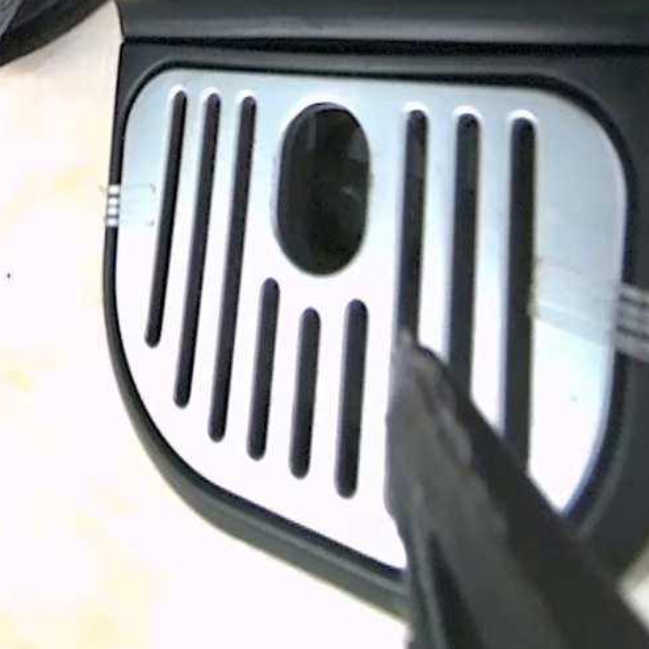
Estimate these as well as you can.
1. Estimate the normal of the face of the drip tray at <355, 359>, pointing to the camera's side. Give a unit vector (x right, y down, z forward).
(-0.47, 0.08, -0.88)
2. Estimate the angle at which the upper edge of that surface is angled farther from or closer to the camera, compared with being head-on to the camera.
Closer by 7 degrees.
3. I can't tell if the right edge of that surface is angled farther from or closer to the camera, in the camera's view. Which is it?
Closer.
